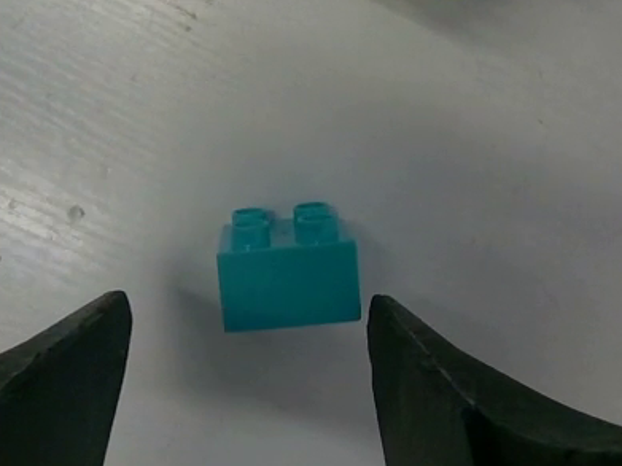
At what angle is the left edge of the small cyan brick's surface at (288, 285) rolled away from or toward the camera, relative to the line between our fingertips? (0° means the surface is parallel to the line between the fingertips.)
2 deg toward

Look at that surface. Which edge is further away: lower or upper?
lower

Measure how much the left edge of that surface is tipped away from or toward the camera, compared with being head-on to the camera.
3 deg toward

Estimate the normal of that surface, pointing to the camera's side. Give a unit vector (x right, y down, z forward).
x=0.09, y=0.16, z=-0.98

